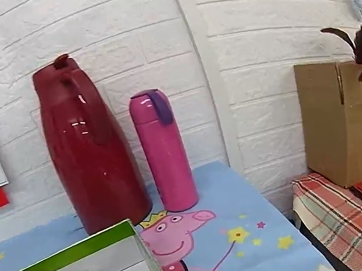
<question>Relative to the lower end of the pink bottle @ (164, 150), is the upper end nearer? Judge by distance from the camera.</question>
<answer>yes</answer>
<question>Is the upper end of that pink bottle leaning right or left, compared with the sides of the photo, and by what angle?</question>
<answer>19° left</answer>
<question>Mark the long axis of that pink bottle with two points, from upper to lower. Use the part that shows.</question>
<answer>(143, 91) and (184, 210)</answer>
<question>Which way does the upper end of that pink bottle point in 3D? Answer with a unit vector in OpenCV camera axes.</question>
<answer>[-0.28, -0.91, -0.30]</answer>
